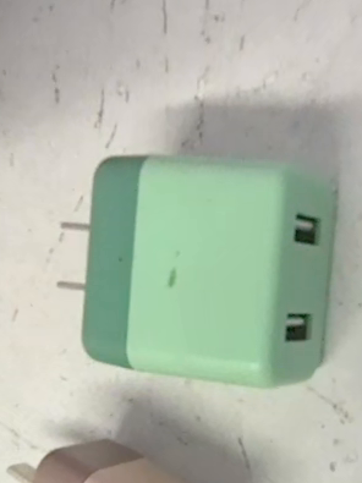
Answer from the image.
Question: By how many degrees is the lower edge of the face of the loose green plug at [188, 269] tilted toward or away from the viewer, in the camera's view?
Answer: Toward by 2 degrees.

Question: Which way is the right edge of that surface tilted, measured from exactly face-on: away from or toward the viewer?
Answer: Toward.

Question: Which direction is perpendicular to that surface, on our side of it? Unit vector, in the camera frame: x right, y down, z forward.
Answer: (-0.53, -0.06, -0.85)

